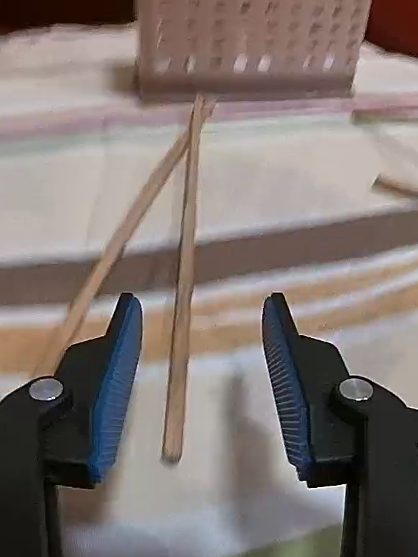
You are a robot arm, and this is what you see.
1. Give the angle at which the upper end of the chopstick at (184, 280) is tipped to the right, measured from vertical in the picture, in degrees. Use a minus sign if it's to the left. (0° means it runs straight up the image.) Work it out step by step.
Ends: upper (198, 95); lower (172, 463)
Result: 4
